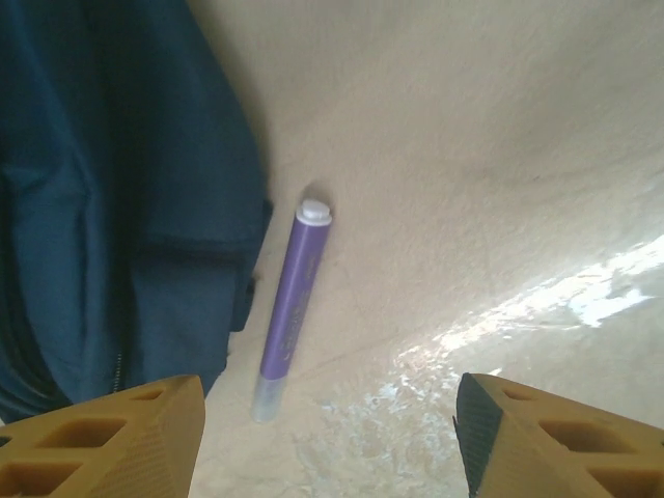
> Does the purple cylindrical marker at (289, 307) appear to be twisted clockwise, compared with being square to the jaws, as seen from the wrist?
yes
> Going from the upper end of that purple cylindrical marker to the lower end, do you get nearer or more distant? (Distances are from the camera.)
more distant
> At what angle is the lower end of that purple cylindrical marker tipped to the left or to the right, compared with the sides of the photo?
13° to the left
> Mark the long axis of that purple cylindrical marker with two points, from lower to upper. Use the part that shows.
(262, 422) and (315, 200)
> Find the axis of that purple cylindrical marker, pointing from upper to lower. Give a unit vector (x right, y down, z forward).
[-0.23, 0.83, 0.51]
